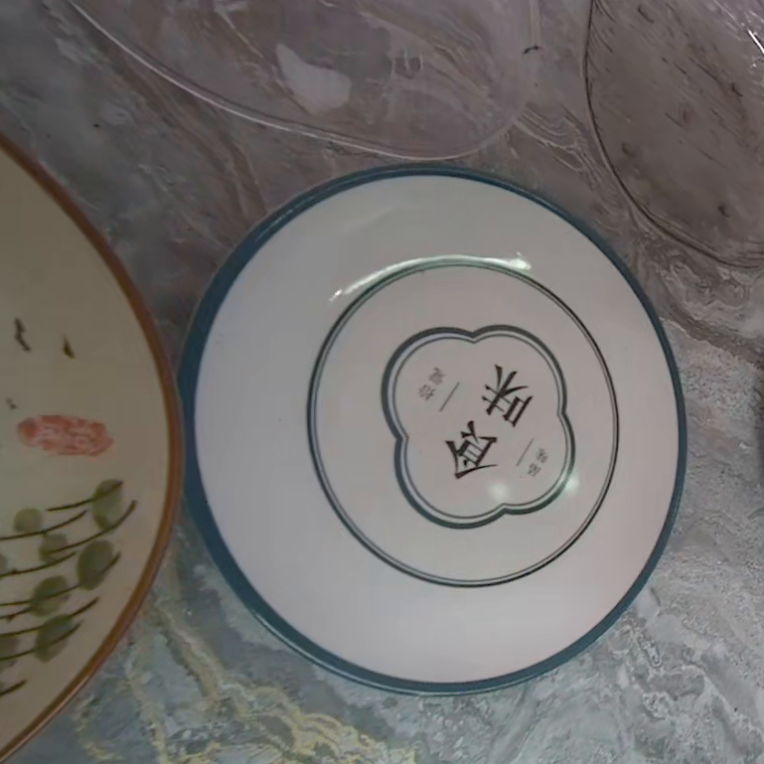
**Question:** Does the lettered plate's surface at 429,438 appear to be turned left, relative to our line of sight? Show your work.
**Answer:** Normal (right, down, forward): x=0.30, y=-0.08, z=-0.95
Result: No.

